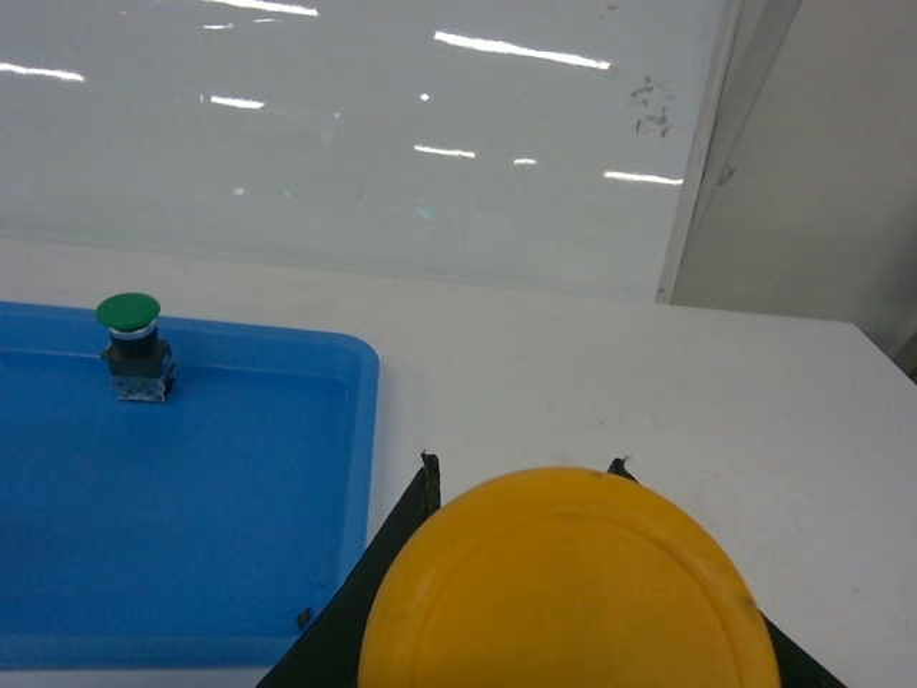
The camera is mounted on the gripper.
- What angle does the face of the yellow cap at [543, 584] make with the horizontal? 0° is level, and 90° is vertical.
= 28 degrees
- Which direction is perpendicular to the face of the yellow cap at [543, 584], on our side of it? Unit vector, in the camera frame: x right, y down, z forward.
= x=-0.08, y=-0.49, z=-0.87
